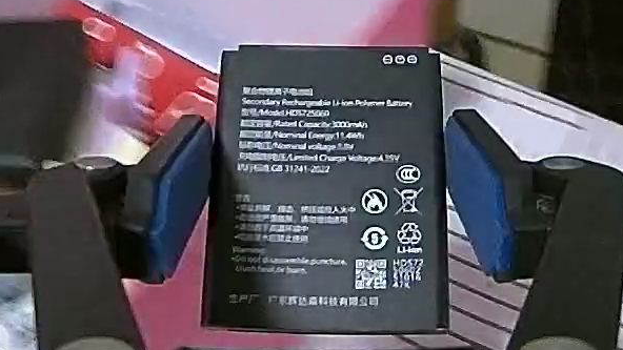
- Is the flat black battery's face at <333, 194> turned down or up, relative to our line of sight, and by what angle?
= 14 deg up
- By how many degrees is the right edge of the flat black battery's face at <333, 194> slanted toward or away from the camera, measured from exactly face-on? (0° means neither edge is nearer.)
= 2 deg toward
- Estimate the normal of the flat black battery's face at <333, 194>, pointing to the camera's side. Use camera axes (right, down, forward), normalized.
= (-0.05, -0.27, -0.96)
